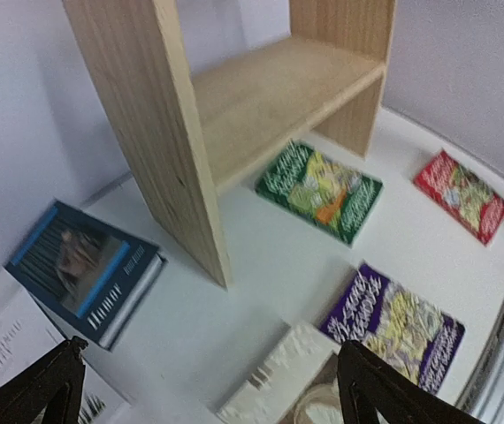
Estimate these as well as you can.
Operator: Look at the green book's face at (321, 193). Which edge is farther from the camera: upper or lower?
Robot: Upper
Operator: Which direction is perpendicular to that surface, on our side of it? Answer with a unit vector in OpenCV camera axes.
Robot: x=-0.09, y=-0.56, z=-0.82
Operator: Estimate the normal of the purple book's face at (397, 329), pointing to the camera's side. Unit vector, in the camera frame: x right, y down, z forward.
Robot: x=-0.05, y=-0.62, z=-0.78
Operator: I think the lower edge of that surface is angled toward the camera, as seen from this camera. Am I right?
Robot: Yes
